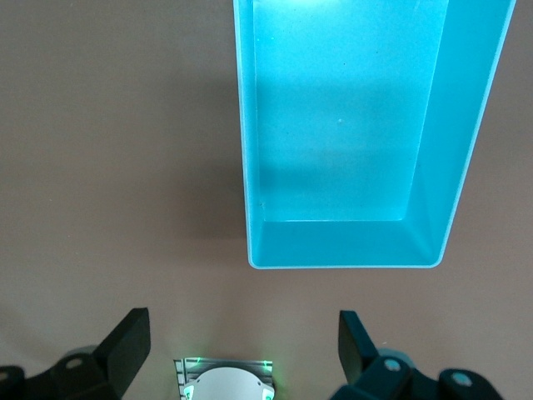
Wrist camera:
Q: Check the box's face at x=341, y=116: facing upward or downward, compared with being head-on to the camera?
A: down
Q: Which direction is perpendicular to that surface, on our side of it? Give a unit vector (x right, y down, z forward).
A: [-0.02, 0.45, -0.89]
